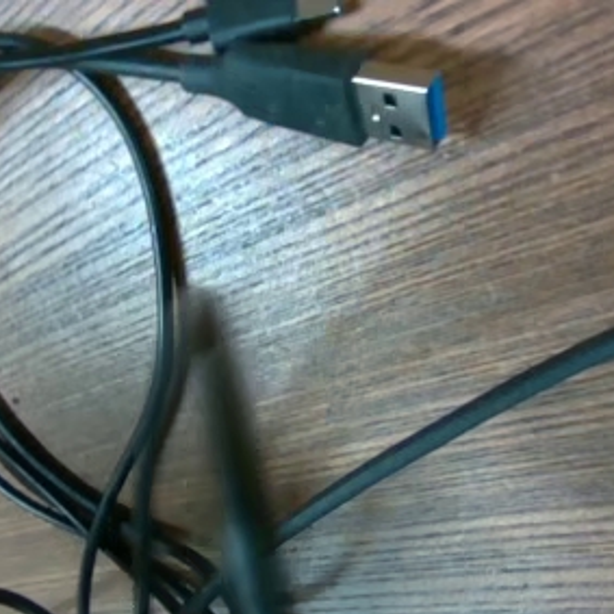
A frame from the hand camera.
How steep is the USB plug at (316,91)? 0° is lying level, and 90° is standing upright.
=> 4 degrees
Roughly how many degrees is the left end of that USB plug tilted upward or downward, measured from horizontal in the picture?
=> 11 degrees upward
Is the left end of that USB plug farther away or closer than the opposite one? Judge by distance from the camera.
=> Farther away
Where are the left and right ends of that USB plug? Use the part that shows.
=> (183,66) and (450,116)
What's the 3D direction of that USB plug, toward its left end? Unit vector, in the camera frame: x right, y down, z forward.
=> (-0.86, -0.30, 0.40)
